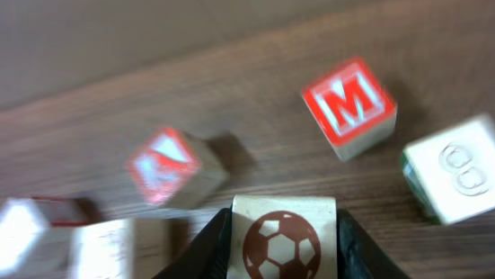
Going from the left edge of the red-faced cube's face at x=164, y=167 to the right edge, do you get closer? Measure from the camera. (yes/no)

Yes.

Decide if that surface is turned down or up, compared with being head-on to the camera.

Up.

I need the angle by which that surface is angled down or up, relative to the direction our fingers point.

43 degrees up.

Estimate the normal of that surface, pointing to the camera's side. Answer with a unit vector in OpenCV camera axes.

(-0.40, -0.23, -0.89)

